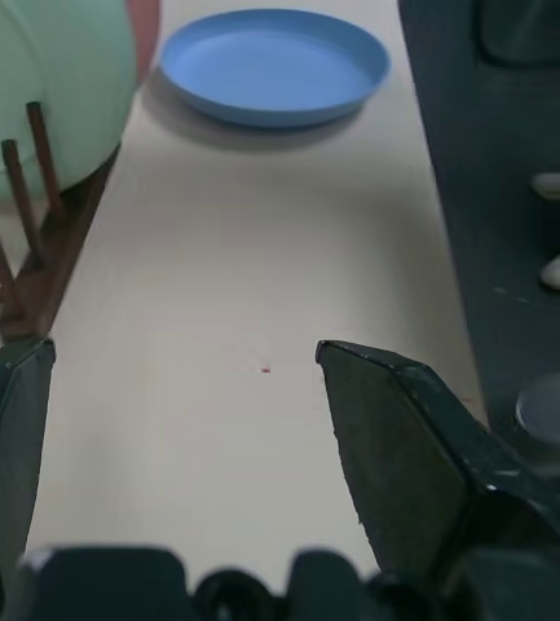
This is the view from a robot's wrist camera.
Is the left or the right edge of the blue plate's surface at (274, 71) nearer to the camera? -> The left edge
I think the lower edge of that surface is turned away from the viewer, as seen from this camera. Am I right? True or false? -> False
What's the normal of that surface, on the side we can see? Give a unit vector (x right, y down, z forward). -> (0.15, -0.59, -0.79)
